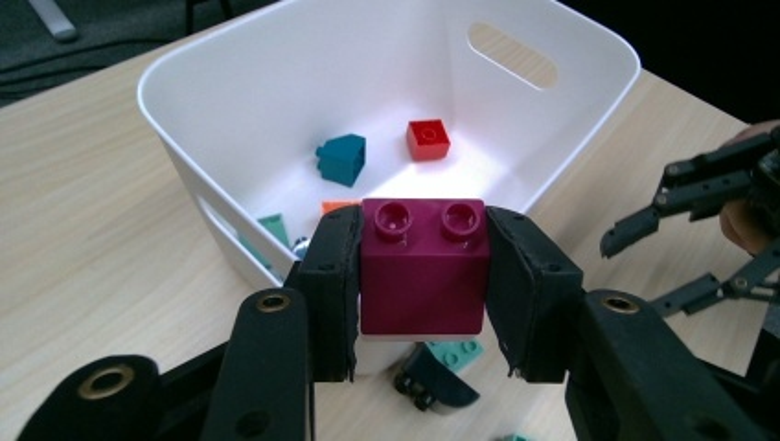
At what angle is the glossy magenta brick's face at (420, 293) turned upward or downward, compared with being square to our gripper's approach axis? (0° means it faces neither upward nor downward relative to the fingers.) 4° downward
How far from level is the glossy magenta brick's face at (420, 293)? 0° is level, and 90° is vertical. 55°
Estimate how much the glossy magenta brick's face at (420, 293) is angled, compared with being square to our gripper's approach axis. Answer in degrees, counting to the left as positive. 0
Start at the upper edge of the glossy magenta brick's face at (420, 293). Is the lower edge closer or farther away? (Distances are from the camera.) farther away
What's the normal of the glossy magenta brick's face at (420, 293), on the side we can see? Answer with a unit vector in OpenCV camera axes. [0.00, 0.37, -0.93]
